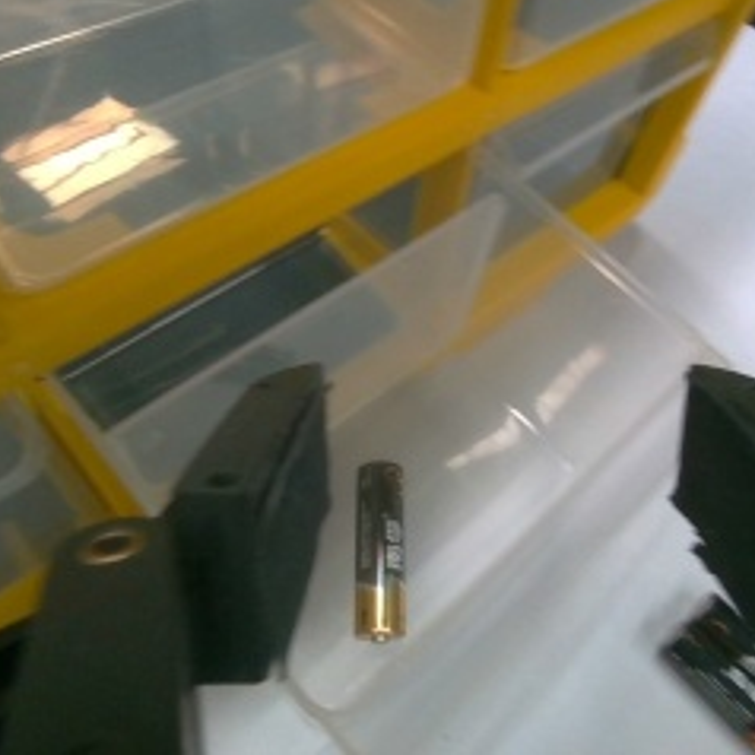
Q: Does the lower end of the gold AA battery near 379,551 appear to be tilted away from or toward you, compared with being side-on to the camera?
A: toward
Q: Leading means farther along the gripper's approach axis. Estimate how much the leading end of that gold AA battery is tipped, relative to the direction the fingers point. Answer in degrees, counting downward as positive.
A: -44
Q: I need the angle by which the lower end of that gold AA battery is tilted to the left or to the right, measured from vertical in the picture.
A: 0°
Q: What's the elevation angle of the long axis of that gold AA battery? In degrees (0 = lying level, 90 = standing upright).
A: 2°
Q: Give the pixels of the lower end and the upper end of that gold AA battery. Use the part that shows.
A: 379,642 and 379,464
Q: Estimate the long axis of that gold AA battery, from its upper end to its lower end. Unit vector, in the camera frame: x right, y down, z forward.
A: (0.00, 0.88, -0.47)
